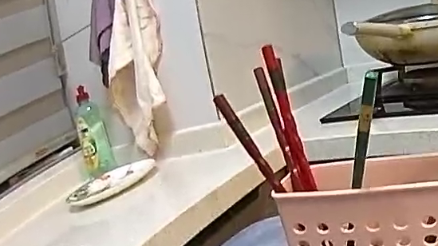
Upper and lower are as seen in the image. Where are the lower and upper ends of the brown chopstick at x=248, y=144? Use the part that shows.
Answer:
x=282, y=193 and x=215, y=95
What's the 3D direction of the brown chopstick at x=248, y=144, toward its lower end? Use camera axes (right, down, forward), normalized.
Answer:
[0.58, 0.82, -0.04]
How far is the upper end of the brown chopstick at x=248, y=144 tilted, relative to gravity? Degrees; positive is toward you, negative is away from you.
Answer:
-10
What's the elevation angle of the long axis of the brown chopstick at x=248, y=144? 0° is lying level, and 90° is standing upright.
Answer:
68 degrees
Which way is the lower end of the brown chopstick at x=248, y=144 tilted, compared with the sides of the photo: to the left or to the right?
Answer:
Right
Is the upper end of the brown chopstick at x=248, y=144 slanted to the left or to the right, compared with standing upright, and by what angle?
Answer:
Left by 20 degrees
